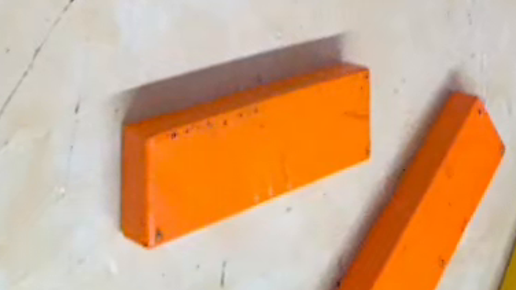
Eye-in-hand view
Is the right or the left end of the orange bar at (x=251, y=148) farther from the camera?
the right end
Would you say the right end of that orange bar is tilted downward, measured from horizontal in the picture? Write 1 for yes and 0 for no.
0
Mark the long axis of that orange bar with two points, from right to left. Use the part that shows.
(x=376, y=98) and (x=117, y=201)
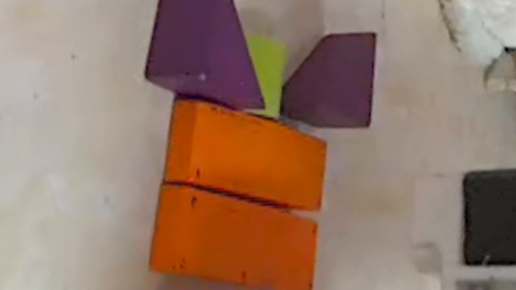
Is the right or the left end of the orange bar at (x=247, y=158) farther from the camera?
the right end
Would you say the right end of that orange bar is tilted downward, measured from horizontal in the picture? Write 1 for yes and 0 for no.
1
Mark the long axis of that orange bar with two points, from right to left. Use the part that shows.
(x=328, y=180) and (x=166, y=137)
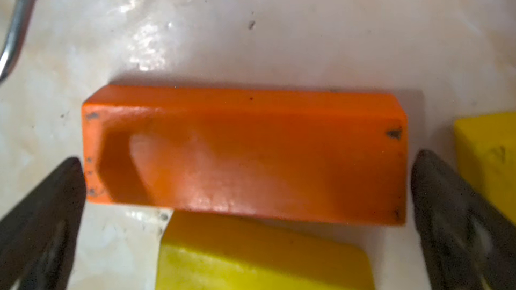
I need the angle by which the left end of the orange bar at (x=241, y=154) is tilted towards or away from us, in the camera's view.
away from us by 7°
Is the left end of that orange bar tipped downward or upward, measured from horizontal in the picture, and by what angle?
upward by 5°
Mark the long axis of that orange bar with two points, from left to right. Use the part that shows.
(x=75, y=139) and (x=412, y=170)
